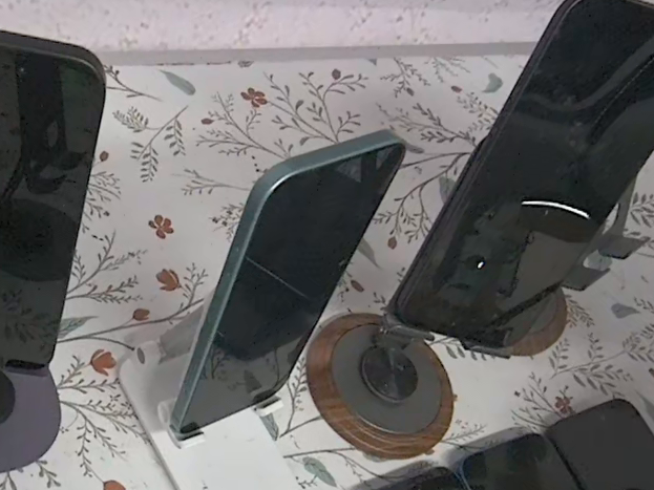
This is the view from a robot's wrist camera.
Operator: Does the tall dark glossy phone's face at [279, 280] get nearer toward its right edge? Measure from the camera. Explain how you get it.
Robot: Normal (right, down, forward): [0.62, 0.64, -0.46]
Result: no
